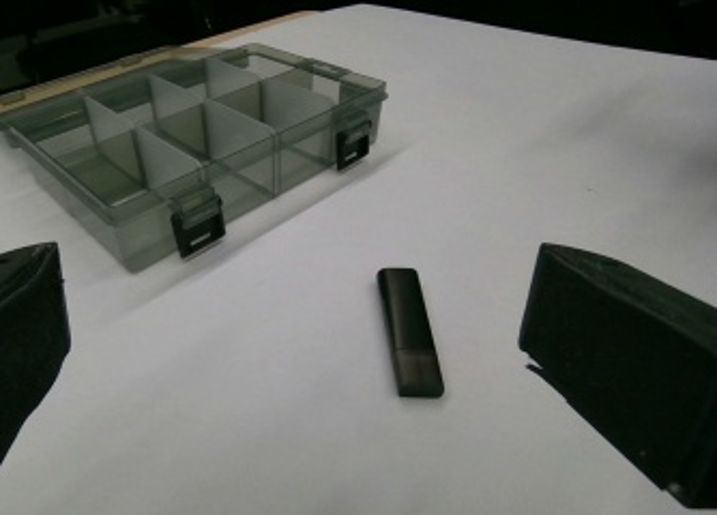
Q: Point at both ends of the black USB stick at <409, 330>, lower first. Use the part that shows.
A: <423, 398> and <395, 266>
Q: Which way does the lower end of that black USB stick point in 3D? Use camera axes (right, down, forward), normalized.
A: [0.09, 0.68, -0.72]
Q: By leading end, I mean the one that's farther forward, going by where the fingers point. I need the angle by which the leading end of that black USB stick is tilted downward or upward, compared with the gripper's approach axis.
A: Upward by 25°.
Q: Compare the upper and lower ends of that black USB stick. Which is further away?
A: The upper end.
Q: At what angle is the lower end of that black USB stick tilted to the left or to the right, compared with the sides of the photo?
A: To the right by 12°.
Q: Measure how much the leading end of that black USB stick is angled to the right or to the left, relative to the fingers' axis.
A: To the right by 3°.
